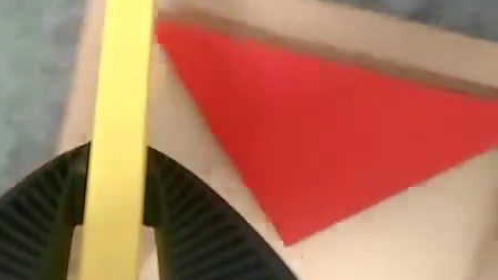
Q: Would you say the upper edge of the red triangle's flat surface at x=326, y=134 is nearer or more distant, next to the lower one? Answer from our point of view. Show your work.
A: Normal (right, down, forward): [0.05, 0.24, -0.97]
Result: nearer
